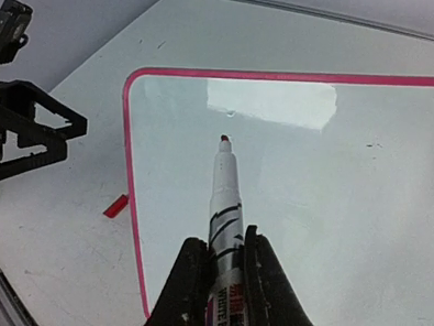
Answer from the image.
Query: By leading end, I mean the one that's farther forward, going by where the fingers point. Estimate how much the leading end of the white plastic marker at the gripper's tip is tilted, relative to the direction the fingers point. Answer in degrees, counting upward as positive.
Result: -5
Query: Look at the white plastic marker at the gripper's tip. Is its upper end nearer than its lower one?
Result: Nope
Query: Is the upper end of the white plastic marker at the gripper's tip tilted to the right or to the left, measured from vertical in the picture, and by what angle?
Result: 1° to the right
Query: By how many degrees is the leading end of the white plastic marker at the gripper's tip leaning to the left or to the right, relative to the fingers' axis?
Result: 1° to the right
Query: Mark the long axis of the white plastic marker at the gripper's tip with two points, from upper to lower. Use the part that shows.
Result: (x=228, y=136) and (x=225, y=325)
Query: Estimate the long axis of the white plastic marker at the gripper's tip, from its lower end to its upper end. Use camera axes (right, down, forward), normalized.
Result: x=0.03, y=-0.60, z=0.80
